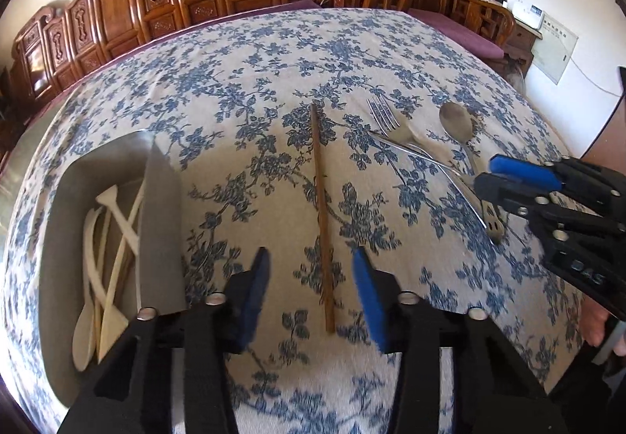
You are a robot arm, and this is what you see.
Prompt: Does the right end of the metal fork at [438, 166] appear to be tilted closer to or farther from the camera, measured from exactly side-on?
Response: closer to the camera

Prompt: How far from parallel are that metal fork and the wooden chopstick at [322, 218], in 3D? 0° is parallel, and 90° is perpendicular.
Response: 31°

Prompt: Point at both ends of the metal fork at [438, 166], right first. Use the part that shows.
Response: [505, 236] and [363, 104]

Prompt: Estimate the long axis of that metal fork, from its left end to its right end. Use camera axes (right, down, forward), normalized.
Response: x=0.55, y=0.73, z=-0.40

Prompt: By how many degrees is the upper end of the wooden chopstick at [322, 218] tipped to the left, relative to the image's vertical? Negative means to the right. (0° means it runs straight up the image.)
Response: 5

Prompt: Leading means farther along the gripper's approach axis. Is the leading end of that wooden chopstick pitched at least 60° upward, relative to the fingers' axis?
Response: no

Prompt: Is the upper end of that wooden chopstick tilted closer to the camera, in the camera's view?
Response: no

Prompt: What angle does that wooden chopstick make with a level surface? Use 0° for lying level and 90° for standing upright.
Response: 0°

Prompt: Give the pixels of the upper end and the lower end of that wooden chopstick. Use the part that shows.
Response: [312, 103] and [331, 333]

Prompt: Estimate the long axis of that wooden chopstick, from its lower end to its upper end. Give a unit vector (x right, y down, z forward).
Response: x=-0.05, y=-0.89, z=0.45

